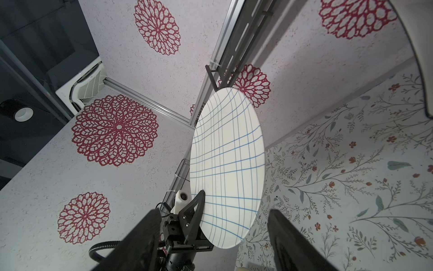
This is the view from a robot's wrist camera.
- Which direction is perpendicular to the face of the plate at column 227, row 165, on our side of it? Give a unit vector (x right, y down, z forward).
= (-0.88, -0.11, -0.47)
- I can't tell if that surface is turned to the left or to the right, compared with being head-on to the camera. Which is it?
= left
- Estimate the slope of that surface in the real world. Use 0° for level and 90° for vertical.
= 27°
